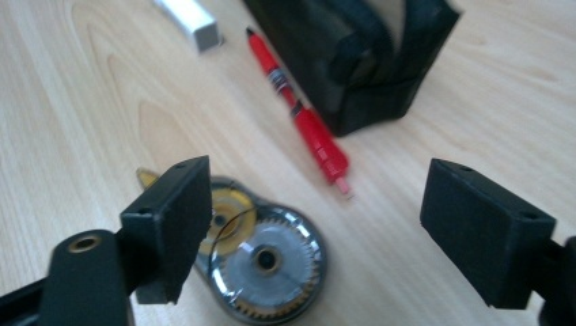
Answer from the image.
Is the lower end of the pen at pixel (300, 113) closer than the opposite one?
yes
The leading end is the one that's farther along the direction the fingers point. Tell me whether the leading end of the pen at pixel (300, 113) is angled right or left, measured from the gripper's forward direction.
left
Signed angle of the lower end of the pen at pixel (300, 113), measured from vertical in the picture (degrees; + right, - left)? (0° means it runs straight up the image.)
33
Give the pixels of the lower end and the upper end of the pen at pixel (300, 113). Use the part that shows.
(351, 191) and (246, 30)
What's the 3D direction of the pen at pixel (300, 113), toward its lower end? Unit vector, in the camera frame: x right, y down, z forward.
(0.42, 0.76, -0.50)
